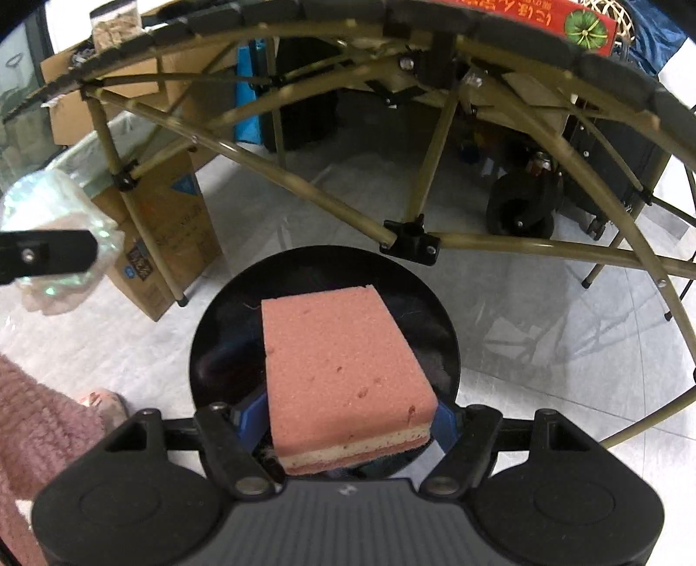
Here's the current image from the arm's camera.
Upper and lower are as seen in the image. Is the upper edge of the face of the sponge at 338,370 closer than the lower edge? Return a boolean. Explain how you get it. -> Normal (right, down, forward): x=0.00, y=-0.85, z=-0.53
Result: False
